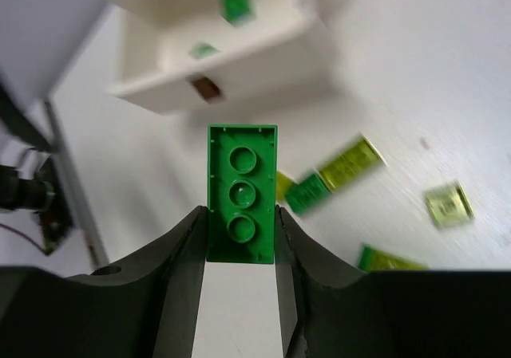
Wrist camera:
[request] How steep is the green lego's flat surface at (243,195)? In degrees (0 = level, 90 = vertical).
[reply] 30 degrees.
